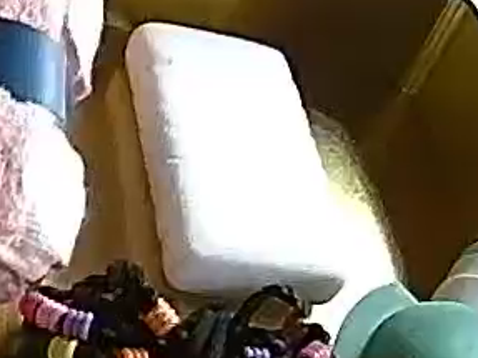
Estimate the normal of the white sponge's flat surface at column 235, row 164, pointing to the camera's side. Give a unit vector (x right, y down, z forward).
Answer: (0.45, -0.63, -0.63)
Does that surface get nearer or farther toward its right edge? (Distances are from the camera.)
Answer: farther
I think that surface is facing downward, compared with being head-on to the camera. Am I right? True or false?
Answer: false
